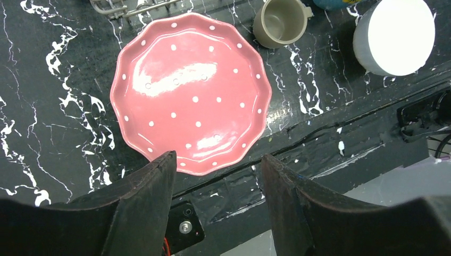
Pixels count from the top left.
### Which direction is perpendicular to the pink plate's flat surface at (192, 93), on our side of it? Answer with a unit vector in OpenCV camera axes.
(0.27, 0.06, -0.96)

